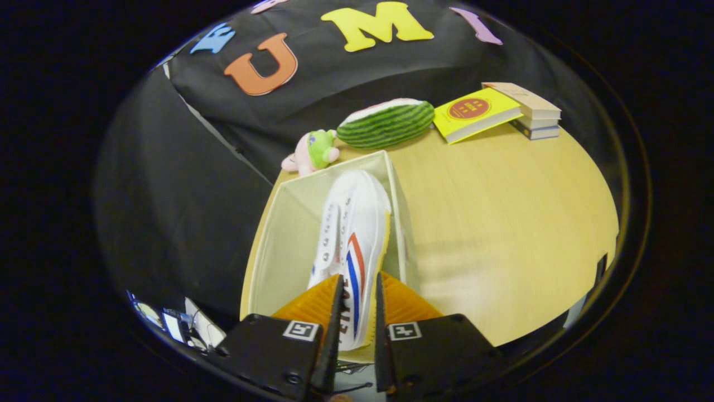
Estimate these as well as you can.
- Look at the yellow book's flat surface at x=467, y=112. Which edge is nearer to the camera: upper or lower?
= The lower edge
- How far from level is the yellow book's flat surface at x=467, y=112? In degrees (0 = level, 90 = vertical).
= 19°
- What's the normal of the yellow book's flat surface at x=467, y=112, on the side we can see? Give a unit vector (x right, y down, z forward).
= (-0.68, -0.42, -0.60)
